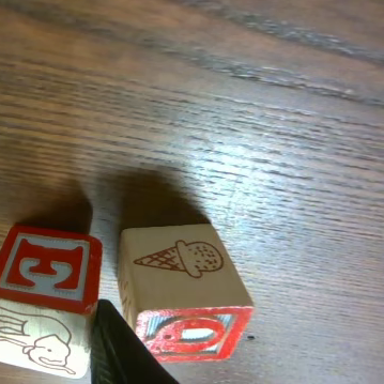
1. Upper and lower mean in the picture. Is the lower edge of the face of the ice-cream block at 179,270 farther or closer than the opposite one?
Closer
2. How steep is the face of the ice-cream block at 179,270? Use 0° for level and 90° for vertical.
88 degrees
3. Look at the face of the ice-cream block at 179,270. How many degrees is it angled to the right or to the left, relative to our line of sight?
12 degrees to the right
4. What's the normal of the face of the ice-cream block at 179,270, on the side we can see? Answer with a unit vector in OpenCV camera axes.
[0.16, -0.76, -0.64]
